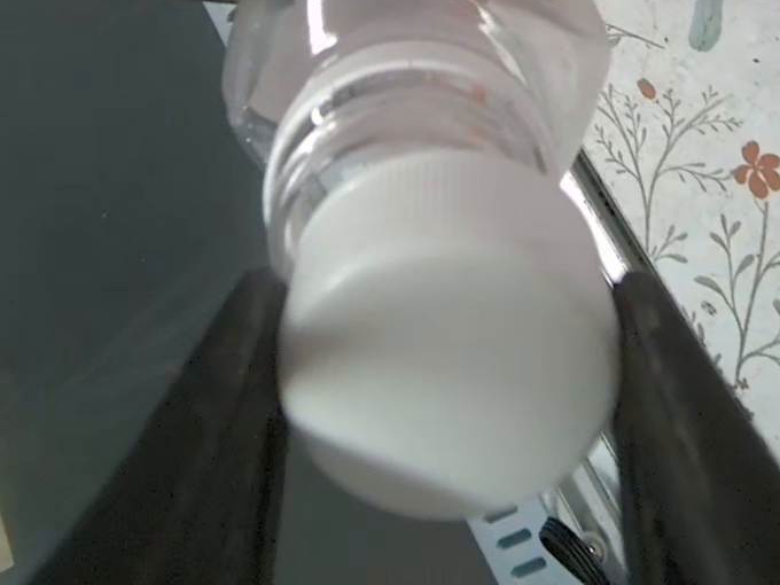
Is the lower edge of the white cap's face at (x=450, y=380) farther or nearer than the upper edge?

farther

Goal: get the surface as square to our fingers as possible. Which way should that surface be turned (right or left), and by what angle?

turn it left by 1 degree

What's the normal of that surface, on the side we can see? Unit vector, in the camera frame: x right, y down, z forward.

(-0.05, 0.56, -0.82)

